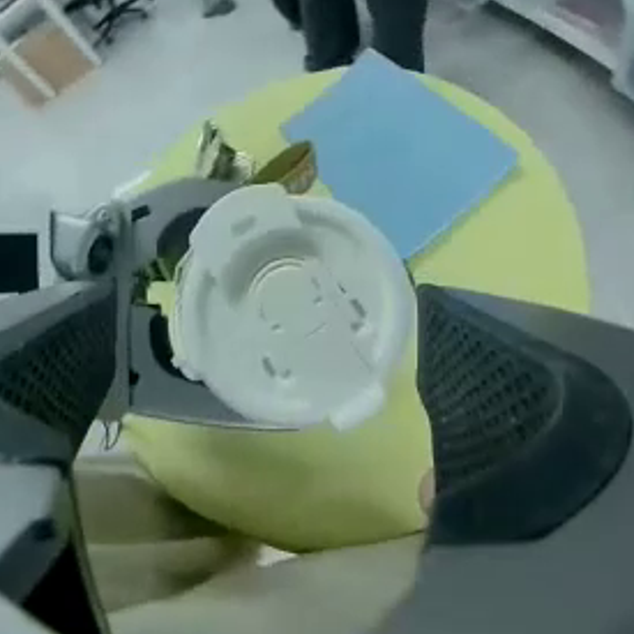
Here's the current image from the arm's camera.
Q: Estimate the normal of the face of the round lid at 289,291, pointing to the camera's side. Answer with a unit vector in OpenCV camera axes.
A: [0.00, 0.03, -1.00]
